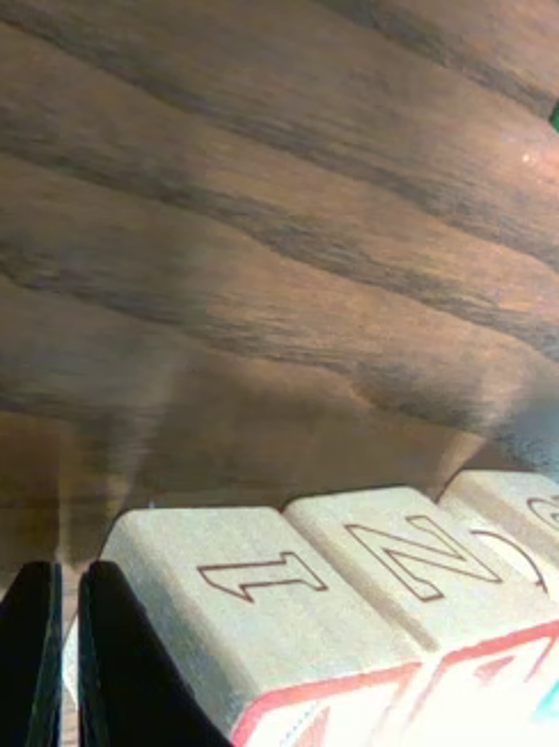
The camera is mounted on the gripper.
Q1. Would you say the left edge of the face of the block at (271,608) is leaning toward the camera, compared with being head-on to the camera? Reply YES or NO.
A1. YES

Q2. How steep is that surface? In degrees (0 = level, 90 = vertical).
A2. 88 degrees

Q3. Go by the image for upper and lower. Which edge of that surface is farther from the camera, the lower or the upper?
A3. upper

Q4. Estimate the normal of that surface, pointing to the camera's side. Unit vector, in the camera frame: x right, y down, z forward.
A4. (0.39, -0.85, -0.35)

